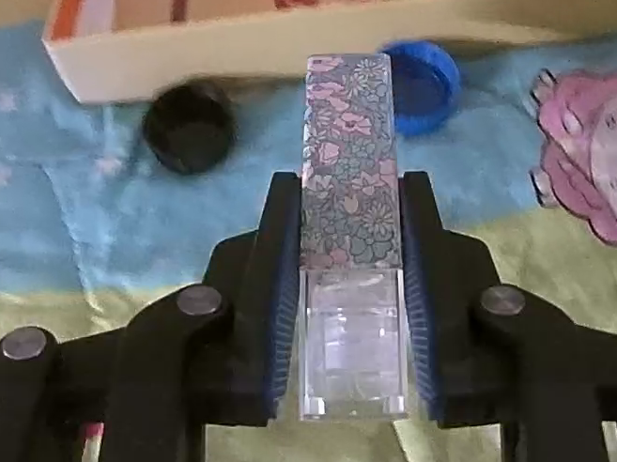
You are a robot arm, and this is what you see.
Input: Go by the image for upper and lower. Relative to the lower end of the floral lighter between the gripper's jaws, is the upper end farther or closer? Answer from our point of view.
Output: Farther.
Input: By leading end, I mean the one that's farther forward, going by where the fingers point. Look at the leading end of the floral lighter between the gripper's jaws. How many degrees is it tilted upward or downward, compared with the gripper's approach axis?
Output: Up by 42 deg.
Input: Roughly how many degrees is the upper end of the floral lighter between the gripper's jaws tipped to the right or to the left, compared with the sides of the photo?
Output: Left by 1 deg.
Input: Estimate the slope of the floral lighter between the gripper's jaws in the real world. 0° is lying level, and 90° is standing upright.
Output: 11 deg.
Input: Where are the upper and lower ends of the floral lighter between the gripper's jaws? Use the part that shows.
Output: x=348, y=53 and x=354, y=420
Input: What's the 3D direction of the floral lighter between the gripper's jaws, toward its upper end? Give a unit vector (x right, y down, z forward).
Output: (0.01, -0.97, 0.24)
